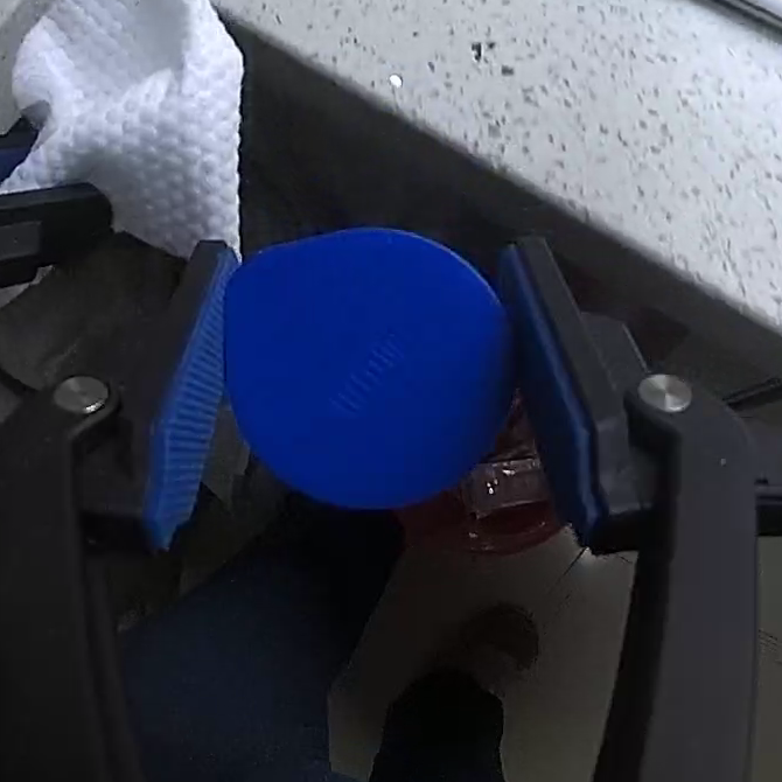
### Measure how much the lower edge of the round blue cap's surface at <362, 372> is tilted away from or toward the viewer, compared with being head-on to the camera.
away by 3 deg

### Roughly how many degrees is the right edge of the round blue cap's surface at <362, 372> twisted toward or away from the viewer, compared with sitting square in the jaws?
toward by 6 deg

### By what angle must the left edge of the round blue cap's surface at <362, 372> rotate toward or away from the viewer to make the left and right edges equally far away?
turn it toward the viewer by 6 deg

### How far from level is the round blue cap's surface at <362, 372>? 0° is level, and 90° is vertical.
12 deg

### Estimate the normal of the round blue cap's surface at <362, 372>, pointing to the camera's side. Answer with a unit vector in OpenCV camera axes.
[-0.07, 0.08, -0.99]

